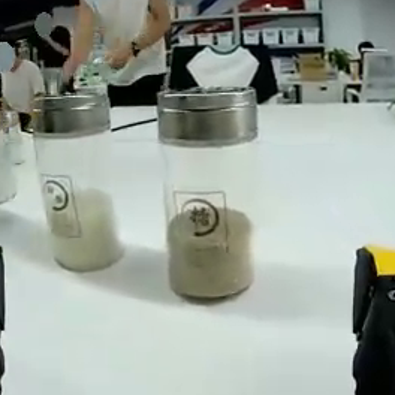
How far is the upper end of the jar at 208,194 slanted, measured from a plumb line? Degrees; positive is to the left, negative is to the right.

0

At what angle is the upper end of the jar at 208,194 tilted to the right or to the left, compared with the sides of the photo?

2° left.

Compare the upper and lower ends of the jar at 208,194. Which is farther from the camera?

Lower.

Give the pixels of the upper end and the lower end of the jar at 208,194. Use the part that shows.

204,88 and 210,298

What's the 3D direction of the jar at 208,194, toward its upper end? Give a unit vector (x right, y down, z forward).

(-0.04, -0.92, -0.40)

